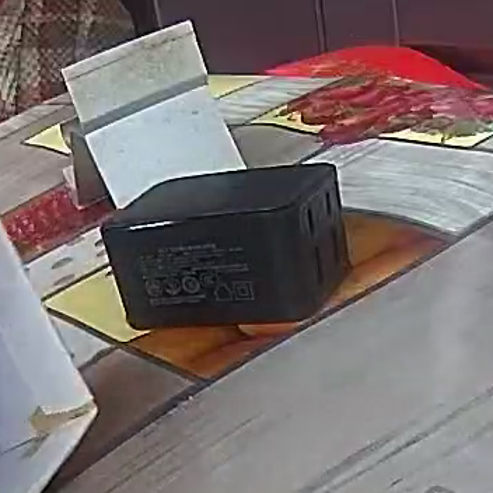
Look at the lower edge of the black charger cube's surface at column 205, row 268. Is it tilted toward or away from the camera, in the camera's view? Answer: away
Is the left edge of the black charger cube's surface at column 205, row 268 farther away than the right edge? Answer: yes
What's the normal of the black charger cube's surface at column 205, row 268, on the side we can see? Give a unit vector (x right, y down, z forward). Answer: [-0.41, 0.42, -0.81]
